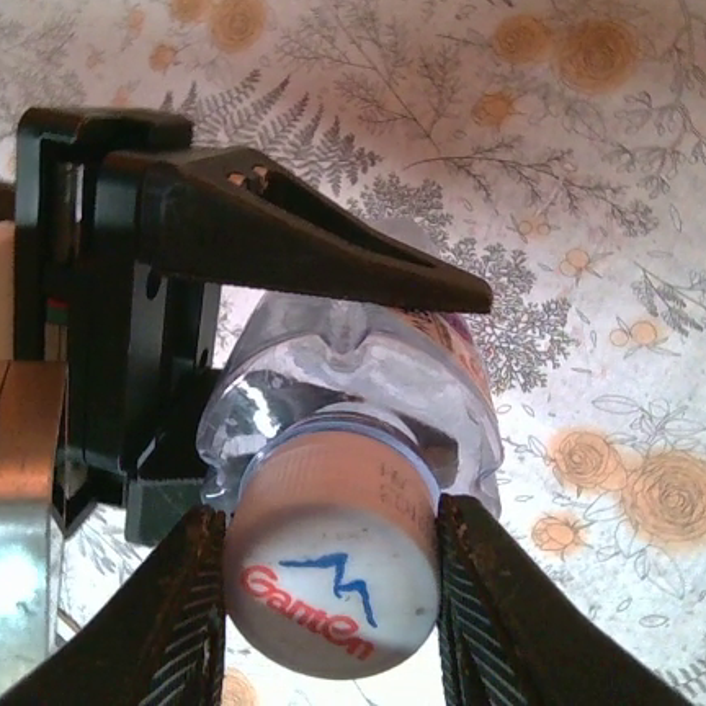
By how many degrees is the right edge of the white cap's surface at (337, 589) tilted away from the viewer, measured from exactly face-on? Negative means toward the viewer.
-3
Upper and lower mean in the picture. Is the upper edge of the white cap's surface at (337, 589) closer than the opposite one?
Yes.
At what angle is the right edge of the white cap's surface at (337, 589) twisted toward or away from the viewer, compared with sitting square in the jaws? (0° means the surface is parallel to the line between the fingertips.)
Toward by 3 deg.
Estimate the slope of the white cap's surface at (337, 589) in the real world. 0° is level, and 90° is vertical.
25 deg.
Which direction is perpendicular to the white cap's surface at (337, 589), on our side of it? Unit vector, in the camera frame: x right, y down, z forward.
[-0.01, 0.30, -0.96]
